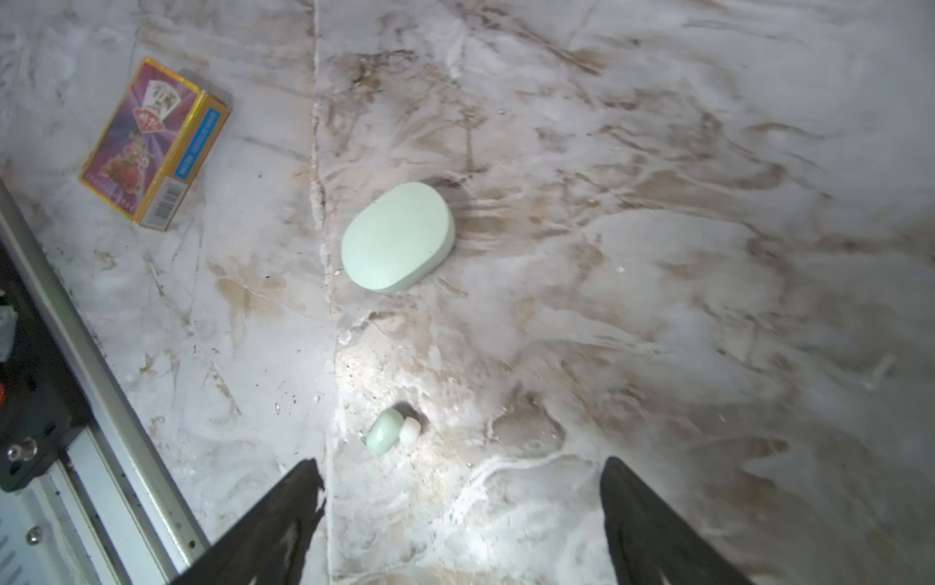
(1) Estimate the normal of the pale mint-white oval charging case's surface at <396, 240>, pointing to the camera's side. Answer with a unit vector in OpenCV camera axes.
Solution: x=-0.14, y=-0.09, z=-0.99
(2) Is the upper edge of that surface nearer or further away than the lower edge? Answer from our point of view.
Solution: Further away
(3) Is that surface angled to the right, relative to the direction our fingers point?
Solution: Nope
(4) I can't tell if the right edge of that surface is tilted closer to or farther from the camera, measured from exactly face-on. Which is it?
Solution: Closer
